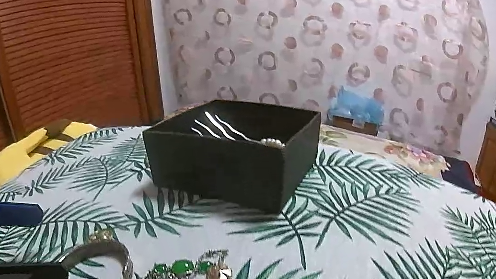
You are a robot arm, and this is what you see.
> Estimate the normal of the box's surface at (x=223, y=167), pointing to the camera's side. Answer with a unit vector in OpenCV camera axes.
[-0.41, 0.33, -0.85]
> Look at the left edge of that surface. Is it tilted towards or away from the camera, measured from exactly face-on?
away from the camera
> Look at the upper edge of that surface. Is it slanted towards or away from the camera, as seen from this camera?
towards the camera
